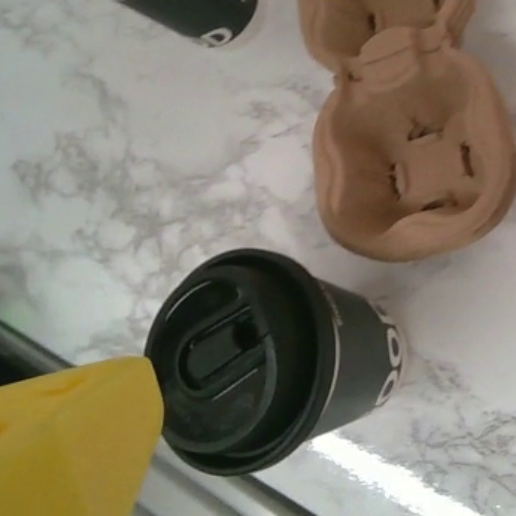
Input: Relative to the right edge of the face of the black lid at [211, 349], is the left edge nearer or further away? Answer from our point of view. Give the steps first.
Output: Normal (right, down, forward): (-0.63, -0.16, -0.76)
Result: further away
